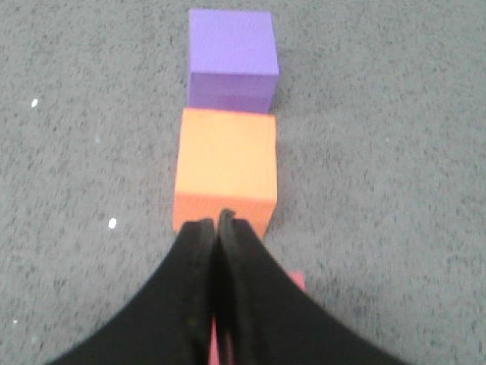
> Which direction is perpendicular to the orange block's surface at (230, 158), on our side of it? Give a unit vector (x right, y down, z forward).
[0.12, -0.48, -0.87]
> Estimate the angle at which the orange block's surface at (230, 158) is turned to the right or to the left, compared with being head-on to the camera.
right by 7°
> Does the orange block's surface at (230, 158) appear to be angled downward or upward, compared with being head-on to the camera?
up
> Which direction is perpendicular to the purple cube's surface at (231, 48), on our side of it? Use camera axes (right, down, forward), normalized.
[0.12, -0.47, -0.87]
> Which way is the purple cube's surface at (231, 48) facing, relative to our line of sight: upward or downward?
up
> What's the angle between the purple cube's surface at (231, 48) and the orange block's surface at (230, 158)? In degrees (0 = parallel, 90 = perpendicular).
0°
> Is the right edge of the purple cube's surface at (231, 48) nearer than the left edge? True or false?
false
